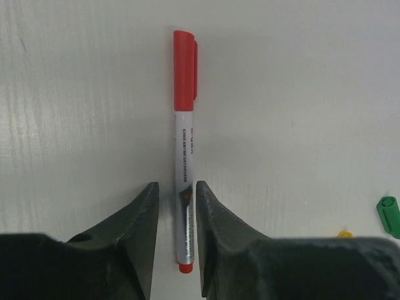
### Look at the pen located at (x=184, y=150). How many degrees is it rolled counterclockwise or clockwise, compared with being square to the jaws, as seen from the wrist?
0 degrees

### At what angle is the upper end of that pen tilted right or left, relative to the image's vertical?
0 degrees

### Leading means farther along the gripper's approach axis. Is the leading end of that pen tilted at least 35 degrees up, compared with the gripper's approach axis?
Yes

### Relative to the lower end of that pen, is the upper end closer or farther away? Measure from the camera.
Closer

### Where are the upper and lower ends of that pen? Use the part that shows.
(x=183, y=30) and (x=185, y=273)

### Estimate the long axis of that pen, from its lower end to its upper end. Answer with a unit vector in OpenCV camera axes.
x=0.01, y=-0.98, z=-0.21

